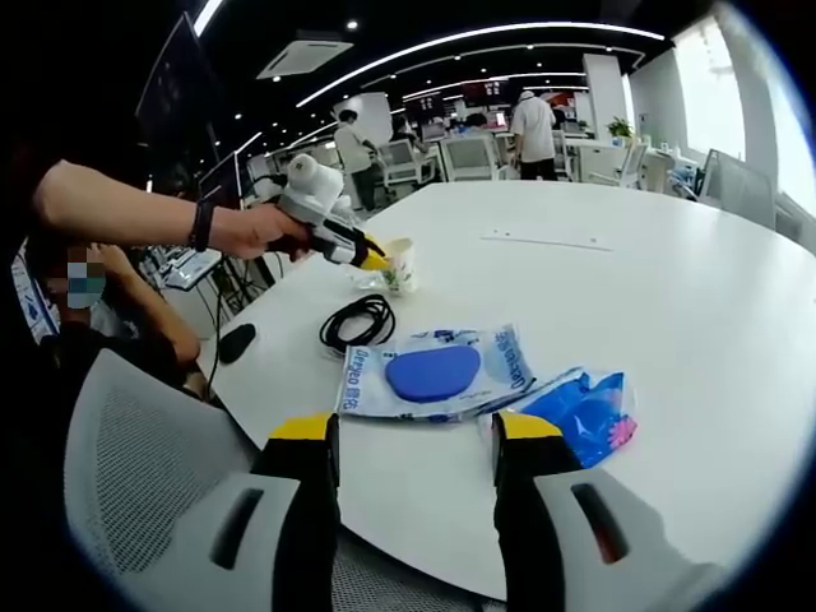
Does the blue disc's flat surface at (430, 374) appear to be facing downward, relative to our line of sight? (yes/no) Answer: no
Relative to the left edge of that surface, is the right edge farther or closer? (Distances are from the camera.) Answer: closer
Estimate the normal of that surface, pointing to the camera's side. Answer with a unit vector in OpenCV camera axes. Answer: (-0.22, -0.81, -0.55)
